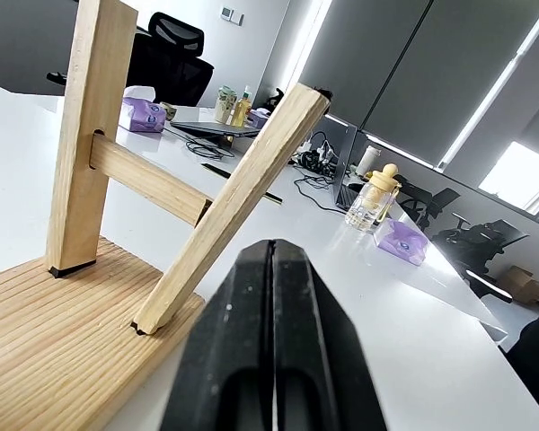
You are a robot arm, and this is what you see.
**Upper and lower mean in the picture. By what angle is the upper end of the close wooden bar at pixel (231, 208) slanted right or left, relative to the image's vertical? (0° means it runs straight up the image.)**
Right by 35 degrees.

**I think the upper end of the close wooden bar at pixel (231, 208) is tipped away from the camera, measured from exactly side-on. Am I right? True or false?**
False.

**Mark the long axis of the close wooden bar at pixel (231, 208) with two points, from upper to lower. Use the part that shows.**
(315, 89) and (142, 332)

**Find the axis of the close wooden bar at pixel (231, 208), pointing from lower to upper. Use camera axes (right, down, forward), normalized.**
x=0.59, y=-0.78, z=-0.20

